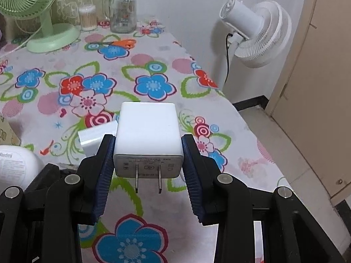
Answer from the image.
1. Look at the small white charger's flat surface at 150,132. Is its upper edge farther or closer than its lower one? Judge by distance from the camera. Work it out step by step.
Normal (right, down, forward): x=0.12, y=-0.65, z=-0.75
Result: farther
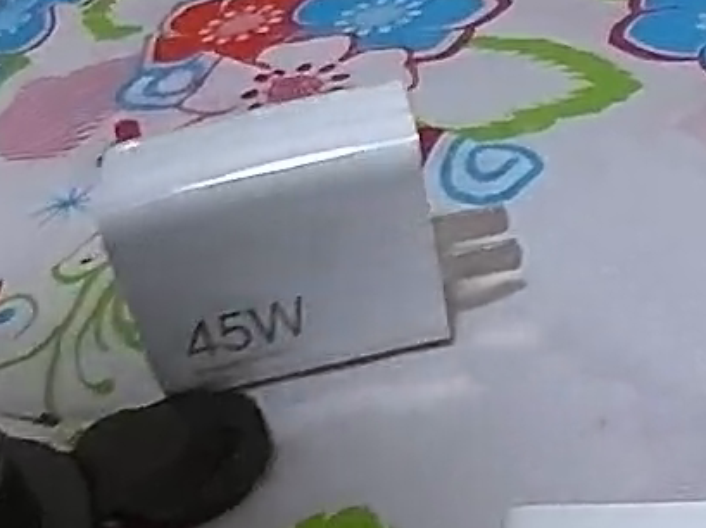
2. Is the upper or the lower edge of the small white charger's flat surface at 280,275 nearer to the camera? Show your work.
Normal (right, down, forward): x=0.08, y=0.55, z=-0.83
Result: upper
